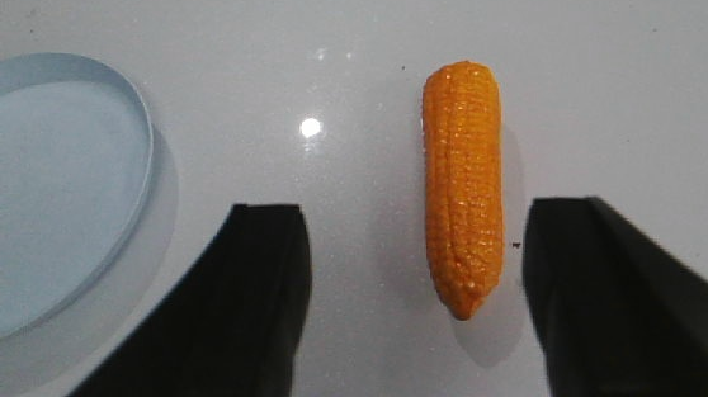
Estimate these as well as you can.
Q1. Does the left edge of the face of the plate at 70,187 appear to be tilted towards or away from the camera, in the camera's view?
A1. Away from the camera.

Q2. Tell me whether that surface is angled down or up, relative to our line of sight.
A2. Up.

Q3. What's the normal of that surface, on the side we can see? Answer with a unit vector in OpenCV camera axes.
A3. x=-0.16, y=-0.39, z=-0.91

